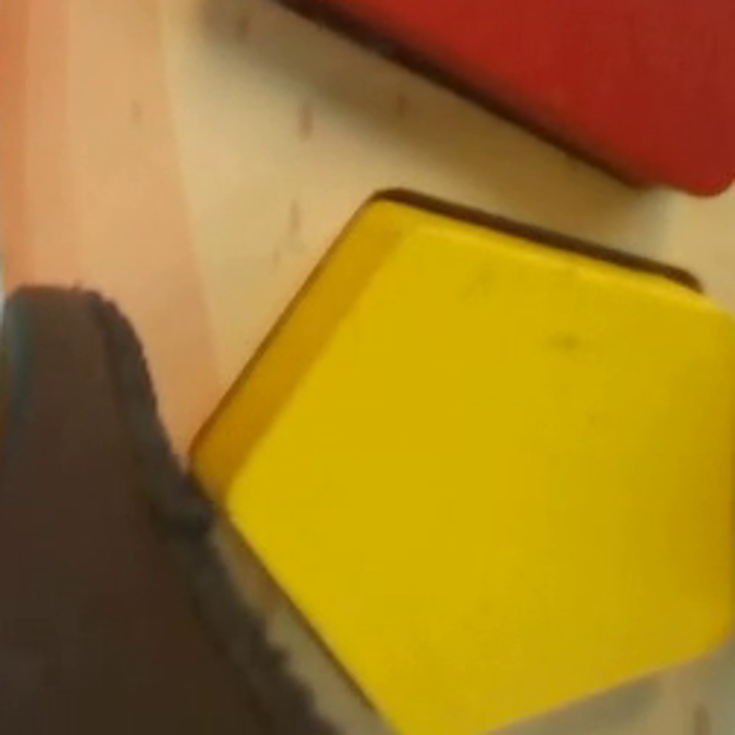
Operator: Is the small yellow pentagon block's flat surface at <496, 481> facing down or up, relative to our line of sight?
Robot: down
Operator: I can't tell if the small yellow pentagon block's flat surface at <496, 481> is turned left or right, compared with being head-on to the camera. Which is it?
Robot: right
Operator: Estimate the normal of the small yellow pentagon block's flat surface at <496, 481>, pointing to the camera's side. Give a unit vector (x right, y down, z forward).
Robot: x=0.26, y=0.26, z=-0.93
